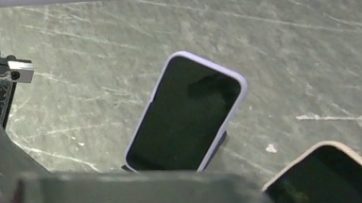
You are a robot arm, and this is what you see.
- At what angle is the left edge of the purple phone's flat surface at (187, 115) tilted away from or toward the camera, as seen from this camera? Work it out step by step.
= Normal (right, down, forward): x=-0.32, y=0.30, z=-0.90
Result: 19 degrees away
